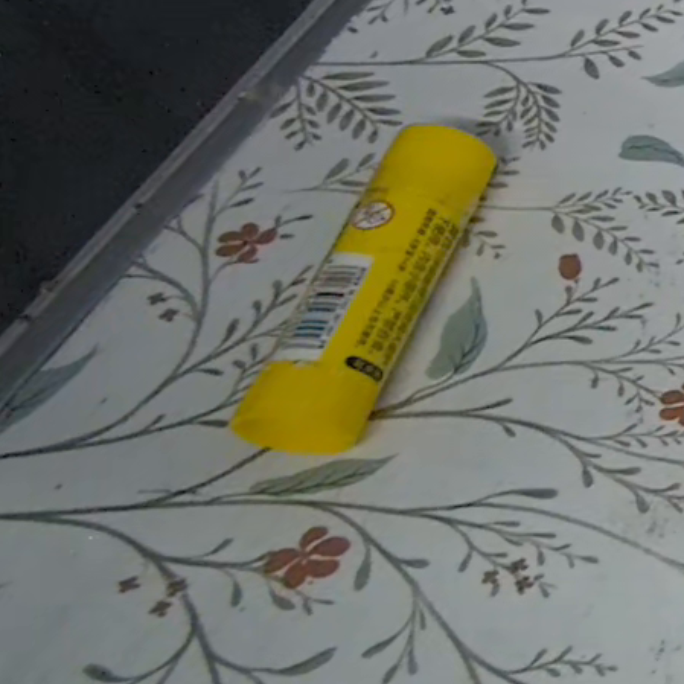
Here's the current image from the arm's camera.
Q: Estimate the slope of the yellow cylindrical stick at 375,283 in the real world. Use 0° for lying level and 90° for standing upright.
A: 1°
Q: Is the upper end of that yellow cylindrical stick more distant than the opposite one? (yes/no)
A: yes
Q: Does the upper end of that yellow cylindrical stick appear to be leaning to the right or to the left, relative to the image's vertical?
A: to the right
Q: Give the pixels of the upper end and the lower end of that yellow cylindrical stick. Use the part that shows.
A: 461,131 and 281,451
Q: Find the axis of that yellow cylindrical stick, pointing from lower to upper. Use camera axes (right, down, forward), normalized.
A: x=0.34, y=-0.87, z=0.36
